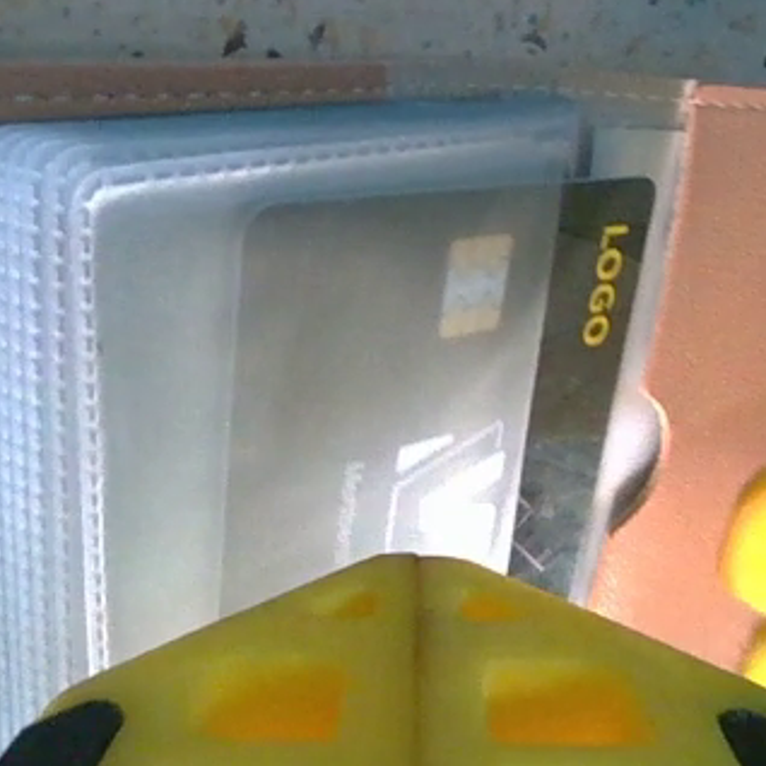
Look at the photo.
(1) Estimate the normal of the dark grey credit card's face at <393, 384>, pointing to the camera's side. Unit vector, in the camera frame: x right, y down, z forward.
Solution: (0.58, 0.40, -0.71)
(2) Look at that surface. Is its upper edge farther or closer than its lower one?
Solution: Closer.
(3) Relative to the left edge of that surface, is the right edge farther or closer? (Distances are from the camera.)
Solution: Farther.
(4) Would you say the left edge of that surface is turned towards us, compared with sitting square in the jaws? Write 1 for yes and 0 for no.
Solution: 1
